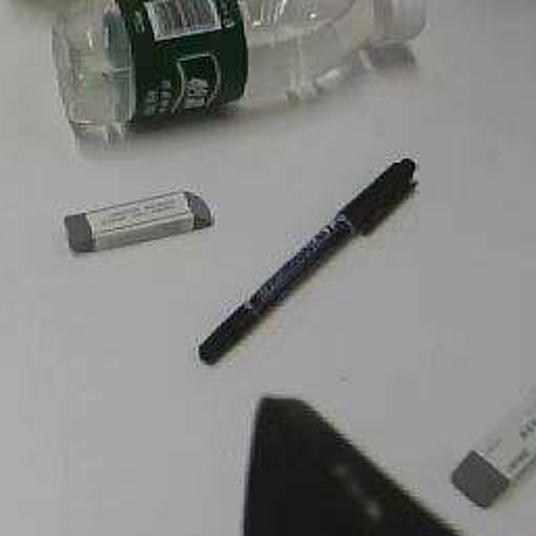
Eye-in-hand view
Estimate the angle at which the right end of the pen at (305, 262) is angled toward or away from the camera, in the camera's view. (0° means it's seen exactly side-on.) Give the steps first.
Ends: right (416, 163); left (201, 357)
Axis, left to right (right, down, forward): (0.63, -0.58, 0.52)
Result: Away by 33°.
